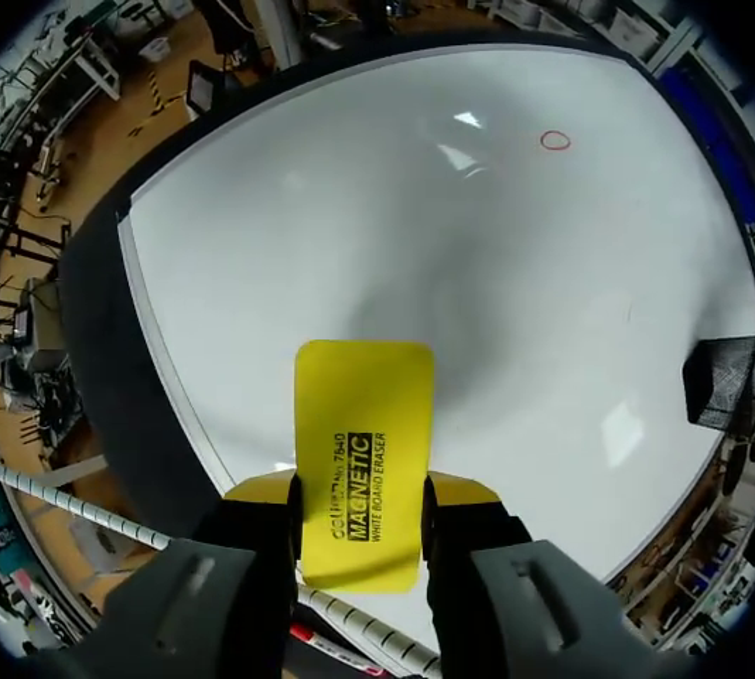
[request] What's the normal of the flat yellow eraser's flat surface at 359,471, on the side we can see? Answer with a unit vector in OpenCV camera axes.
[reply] (0.02, -0.11, -0.99)
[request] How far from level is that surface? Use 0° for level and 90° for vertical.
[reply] 4 degrees
